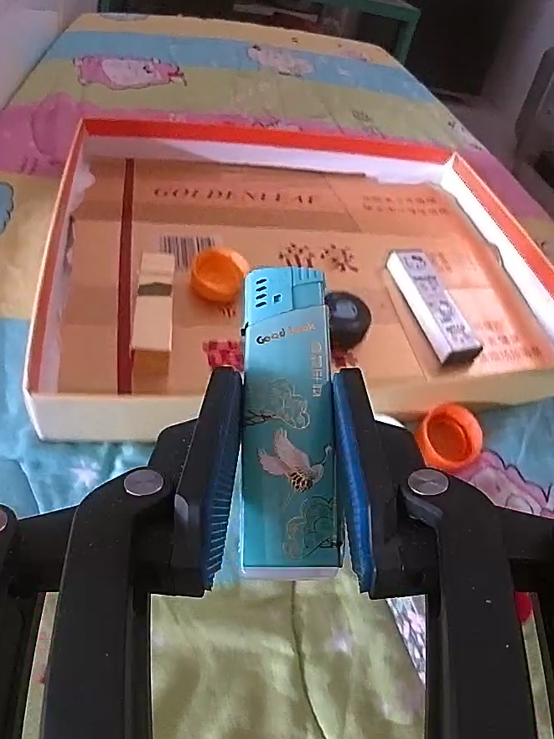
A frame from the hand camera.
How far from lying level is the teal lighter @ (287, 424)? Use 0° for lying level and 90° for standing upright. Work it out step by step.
Ends: upper (282, 267); lower (292, 579)
Axis, lower to upper (right, down, forward): x=-0.02, y=-0.90, z=0.43
Up: x=0.19, y=-0.61, z=-0.76
Result: 13°
